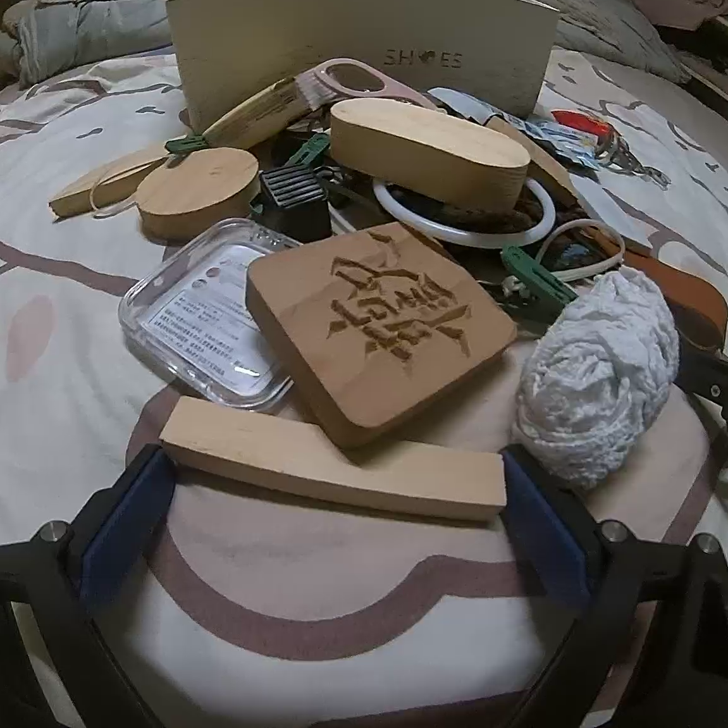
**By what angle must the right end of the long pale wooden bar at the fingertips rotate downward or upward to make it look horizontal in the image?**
turn it up by 12 degrees

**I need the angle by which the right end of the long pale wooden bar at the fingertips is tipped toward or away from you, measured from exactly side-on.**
toward by 2 degrees

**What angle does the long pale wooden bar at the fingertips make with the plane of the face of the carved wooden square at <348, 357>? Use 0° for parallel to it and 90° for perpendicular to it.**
10 degrees

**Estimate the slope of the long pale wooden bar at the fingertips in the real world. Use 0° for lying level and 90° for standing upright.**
1 degree

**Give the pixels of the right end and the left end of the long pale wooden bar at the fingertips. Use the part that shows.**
<507, 497> and <162, 426>

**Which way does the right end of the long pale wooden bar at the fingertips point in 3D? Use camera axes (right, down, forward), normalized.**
(0.98, 0.19, -0.01)

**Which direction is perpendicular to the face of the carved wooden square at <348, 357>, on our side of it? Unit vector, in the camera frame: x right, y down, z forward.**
(0.26, -0.50, -0.82)

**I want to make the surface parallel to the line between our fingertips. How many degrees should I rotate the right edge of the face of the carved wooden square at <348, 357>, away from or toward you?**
turn it toward me by 10 degrees

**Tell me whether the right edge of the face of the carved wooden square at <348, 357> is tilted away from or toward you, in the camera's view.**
away

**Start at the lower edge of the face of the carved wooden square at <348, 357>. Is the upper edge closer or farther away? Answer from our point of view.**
farther away

